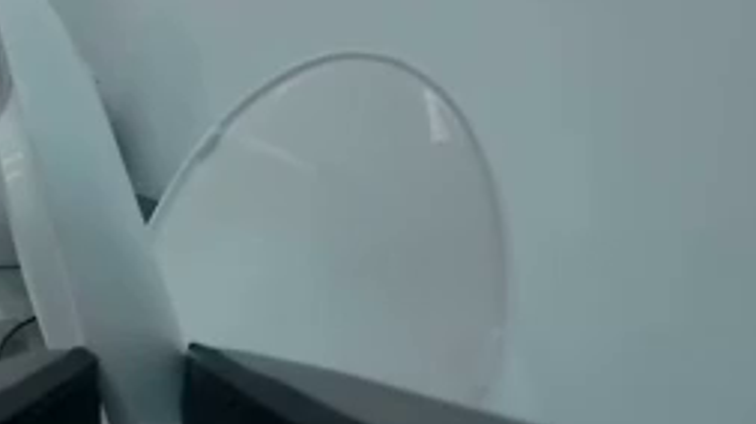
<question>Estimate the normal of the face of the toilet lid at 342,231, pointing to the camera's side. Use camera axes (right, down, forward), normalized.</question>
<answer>[-0.53, -0.02, -0.84]</answer>
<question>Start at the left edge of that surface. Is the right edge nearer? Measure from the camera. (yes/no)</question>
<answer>yes</answer>
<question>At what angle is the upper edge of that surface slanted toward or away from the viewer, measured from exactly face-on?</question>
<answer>0 deg</answer>
